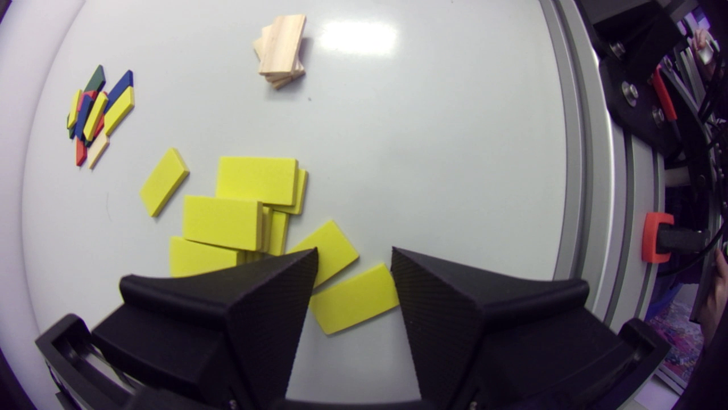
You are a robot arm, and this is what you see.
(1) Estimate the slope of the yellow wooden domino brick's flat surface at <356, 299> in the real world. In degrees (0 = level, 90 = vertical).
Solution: 1 degree
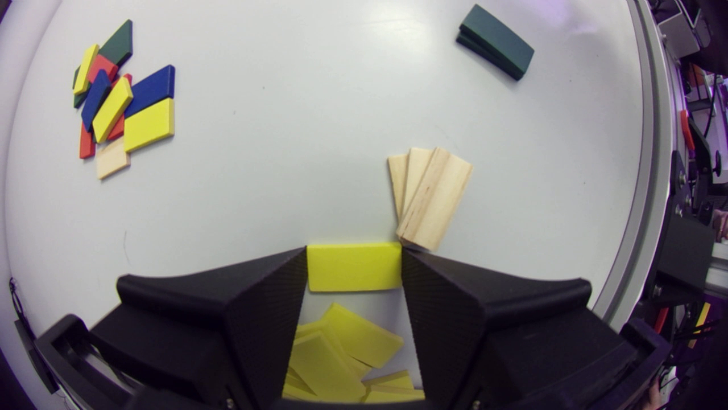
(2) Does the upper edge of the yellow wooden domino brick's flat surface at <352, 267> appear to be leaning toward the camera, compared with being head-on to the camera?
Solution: yes
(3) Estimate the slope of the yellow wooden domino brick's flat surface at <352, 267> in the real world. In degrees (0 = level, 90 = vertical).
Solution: 1 degree
